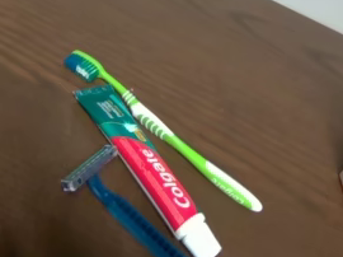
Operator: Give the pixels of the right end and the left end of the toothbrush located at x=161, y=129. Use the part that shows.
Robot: x=258, y=214 and x=72, y=50
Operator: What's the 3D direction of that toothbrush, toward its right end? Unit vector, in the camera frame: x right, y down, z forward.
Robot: [0.75, 0.64, -0.15]
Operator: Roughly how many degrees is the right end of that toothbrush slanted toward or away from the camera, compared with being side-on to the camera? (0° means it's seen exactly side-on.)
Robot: Toward by 10°.
